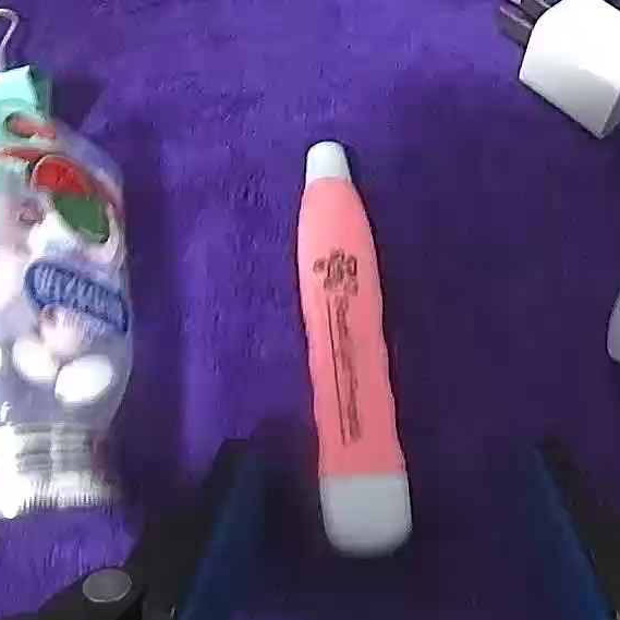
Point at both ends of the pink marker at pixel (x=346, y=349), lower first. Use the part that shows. (x=373, y=555) and (x=324, y=142)
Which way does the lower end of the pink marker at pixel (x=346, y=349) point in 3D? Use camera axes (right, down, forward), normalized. x=0.08, y=0.91, z=-0.40
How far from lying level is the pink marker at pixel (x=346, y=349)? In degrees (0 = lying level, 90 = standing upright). 1°
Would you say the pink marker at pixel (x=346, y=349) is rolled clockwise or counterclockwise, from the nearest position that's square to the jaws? Counterclockwise
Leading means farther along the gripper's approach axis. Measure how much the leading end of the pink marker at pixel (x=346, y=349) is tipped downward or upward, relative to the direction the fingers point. Upward by 49°
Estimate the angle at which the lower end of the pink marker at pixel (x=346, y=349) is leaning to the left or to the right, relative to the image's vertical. To the right by 7°
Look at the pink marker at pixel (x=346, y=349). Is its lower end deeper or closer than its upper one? Closer
